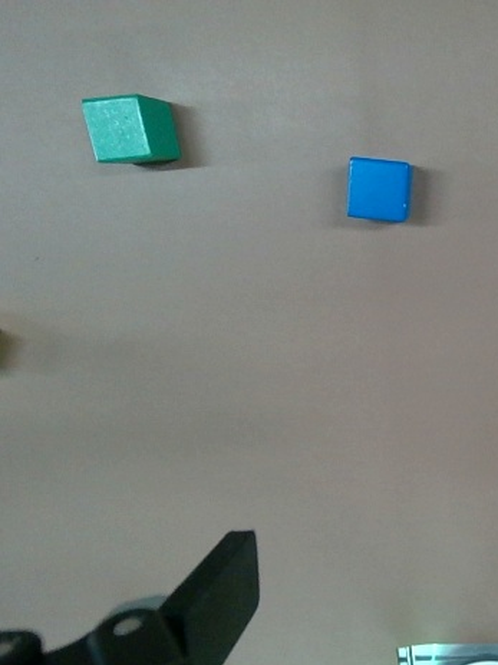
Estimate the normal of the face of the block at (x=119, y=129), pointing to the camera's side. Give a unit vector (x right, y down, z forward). (-0.37, 0.29, -0.88)
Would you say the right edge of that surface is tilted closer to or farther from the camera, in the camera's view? Closer.
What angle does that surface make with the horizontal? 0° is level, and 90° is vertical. 3°.
